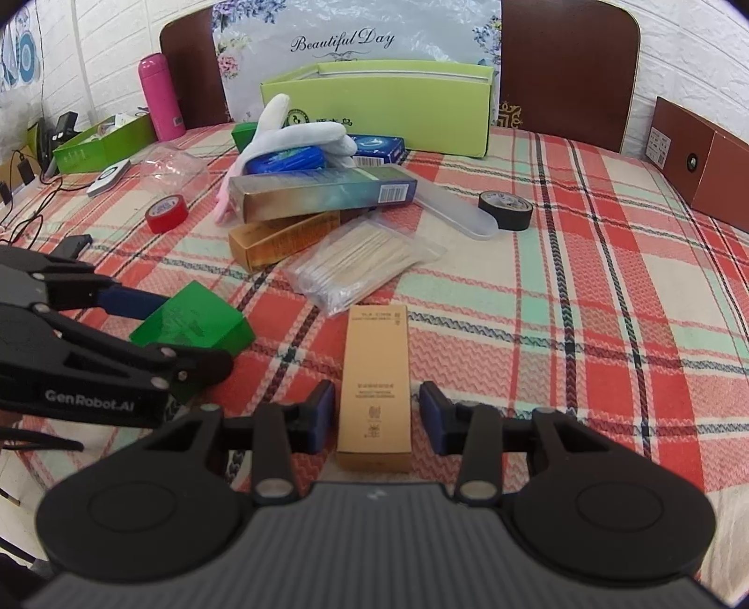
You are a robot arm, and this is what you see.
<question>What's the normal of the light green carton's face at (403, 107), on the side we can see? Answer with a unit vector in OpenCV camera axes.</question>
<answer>x=-0.32, y=0.73, z=-0.61</answer>
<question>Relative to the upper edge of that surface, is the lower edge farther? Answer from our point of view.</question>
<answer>yes</answer>
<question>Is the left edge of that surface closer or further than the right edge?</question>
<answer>further</answer>
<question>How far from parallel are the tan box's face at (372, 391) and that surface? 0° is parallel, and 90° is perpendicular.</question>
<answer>88 deg</answer>
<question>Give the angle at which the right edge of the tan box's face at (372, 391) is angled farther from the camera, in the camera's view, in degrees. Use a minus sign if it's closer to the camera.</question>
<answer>-5</answer>
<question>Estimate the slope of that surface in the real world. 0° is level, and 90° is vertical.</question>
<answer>1 deg</answer>
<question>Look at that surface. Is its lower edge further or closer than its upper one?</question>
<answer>closer</answer>
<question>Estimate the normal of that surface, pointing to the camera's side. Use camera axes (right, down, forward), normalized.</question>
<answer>x=-0.07, y=-0.68, z=-0.73</answer>
